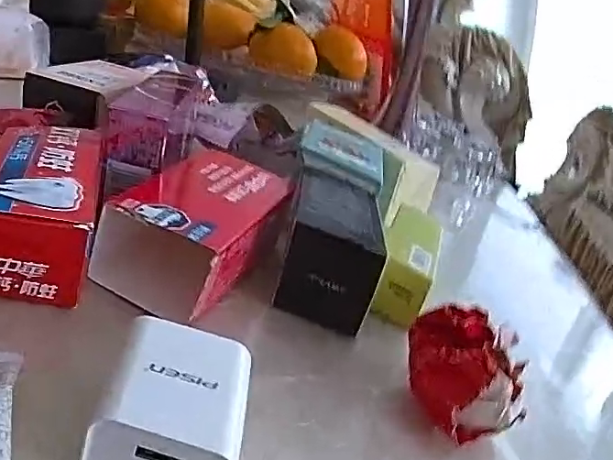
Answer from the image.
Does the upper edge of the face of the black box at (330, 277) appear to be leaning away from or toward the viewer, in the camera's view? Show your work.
Normal (right, down, forward): (-0.03, 0.30, -0.95)
Result: Toward the viewer
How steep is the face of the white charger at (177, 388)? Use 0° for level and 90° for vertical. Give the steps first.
Normal (right, down, forward): (0.32, -0.86, -0.40)
Up: (0.31, -0.88, -0.37)
Result: 2°
